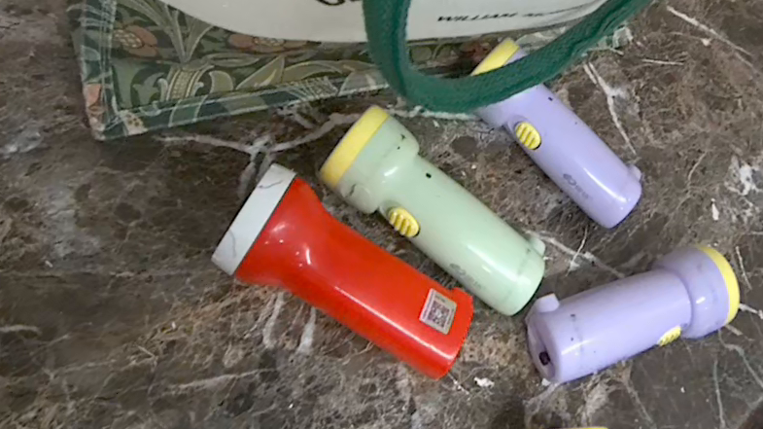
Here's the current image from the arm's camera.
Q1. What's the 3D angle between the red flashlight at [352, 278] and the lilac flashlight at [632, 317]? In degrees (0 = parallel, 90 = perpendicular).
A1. 44°

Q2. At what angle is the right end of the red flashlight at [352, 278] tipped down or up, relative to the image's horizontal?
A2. Down by 33°

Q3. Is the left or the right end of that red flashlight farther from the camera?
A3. Right

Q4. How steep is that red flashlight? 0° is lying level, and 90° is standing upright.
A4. 7°

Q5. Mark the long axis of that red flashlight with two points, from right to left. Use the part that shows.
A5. [461, 348] and [240, 207]

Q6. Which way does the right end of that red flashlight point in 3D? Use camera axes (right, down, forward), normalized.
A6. x=0.83, y=0.54, z=0.15

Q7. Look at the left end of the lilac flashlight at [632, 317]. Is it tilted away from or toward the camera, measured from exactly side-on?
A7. Toward

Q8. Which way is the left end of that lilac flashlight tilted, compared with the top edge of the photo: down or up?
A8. Down

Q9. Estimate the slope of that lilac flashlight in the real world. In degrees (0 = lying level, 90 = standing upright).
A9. 4°

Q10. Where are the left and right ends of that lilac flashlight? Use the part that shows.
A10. [531, 356] and [735, 277]

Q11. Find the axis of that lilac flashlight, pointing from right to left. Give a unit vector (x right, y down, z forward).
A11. x=-0.95, y=0.20, z=-0.25

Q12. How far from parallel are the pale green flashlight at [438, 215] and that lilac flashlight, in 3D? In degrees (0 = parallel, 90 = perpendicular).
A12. 51°

